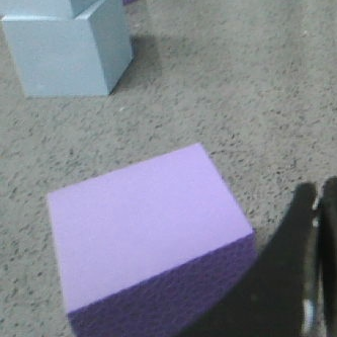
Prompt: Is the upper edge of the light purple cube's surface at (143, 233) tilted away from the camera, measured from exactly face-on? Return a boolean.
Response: true

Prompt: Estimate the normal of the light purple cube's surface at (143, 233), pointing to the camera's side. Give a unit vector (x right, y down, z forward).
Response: x=-0.17, y=-0.76, z=-0.63

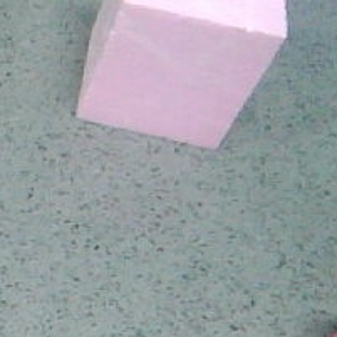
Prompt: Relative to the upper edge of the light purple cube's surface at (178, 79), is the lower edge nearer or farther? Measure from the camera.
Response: farther

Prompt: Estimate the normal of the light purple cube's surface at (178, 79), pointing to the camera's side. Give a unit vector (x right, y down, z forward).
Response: x=-0.06, y=0.69, z=-0.72

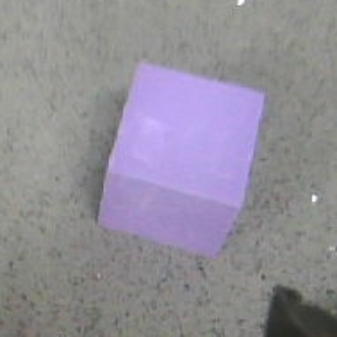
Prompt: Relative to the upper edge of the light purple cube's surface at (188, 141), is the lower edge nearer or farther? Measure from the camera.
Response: nearer

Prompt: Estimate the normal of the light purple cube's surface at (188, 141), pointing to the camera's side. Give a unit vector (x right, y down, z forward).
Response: x=0.17, y=-0.43, z=-0.89

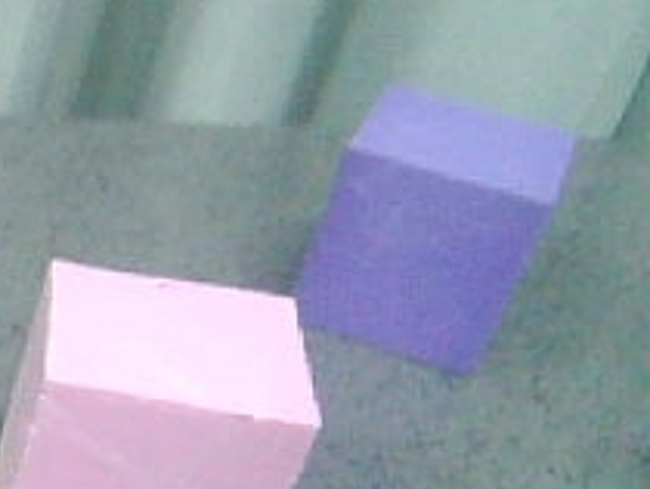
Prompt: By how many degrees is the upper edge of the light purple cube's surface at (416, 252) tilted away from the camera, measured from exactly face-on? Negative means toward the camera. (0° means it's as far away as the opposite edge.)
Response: -22

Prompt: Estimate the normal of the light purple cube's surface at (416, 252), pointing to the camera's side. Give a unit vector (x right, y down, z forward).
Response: x=-0.23, y=0.36, z=-0.90

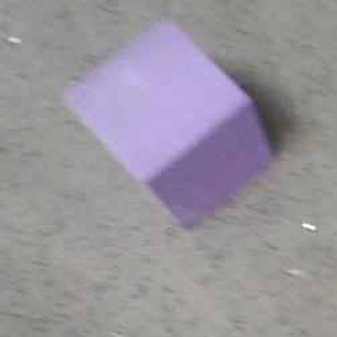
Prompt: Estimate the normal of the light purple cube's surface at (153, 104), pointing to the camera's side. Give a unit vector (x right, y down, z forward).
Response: x=-0.30, y=-0.42, z=-0.85

